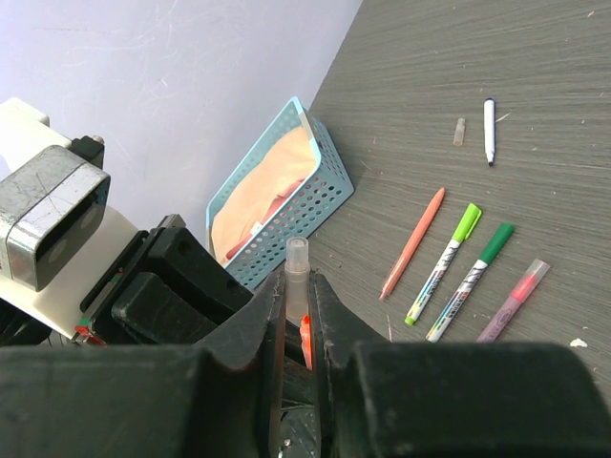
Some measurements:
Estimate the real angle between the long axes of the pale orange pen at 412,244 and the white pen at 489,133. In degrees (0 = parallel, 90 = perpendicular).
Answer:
31 degrees
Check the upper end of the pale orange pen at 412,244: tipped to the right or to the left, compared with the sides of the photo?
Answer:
right
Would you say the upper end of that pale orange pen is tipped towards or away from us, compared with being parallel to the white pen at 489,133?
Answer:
towards
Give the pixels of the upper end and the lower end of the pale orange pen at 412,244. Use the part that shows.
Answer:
443,188 and 381,299
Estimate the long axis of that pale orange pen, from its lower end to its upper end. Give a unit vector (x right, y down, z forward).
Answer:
[0.46, -0.88, -0.08]
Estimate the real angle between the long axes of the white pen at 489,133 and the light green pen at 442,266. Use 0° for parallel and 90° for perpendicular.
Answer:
32 degrees
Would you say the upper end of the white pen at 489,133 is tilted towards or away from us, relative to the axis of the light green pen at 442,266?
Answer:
away
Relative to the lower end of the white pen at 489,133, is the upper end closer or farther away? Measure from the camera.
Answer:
farther away
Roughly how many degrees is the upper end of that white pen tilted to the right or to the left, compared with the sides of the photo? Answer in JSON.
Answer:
{"direction": "left", "degrees": 1}
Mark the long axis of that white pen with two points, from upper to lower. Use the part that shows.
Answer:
489,98 and 490,166
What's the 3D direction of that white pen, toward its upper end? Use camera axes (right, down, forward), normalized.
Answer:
[0.15, -0.93, 0.35]
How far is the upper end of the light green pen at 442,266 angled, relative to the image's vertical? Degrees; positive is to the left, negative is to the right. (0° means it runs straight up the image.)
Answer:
-31
